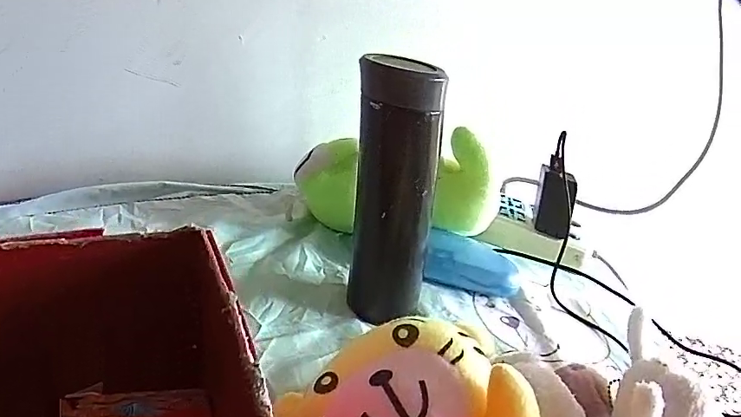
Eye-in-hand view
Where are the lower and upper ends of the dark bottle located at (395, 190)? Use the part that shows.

(379, 325) and (400, 57)

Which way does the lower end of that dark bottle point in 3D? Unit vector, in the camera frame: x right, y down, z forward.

[-0.12, 0.91, 0.40]

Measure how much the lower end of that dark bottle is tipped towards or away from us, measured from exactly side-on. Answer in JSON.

{"direction": "away", "degrees": 22}

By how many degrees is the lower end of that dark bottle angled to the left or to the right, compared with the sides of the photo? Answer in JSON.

{"direction": "left", "degrees": 5}

